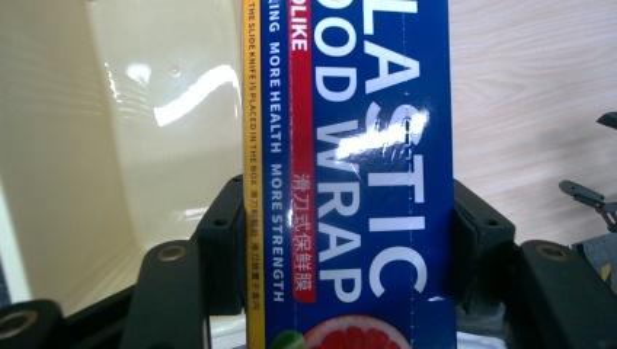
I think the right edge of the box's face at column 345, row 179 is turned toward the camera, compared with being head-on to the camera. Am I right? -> nope
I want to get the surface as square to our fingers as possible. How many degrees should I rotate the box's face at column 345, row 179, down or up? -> turn it down by 21 degrees
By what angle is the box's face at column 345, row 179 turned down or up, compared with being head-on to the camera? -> up by 2 degrees
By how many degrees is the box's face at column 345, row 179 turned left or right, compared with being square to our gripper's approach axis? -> right by 5 degrees
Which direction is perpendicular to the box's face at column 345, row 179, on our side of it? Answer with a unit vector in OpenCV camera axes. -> [0.08, -0.06, -0.99]
